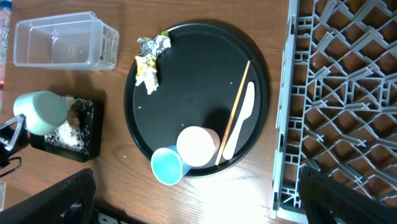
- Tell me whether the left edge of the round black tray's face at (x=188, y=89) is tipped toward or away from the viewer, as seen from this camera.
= Away.
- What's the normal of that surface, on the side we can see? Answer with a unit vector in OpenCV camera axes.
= x=-0.35, y=-0.01, z=-0.94
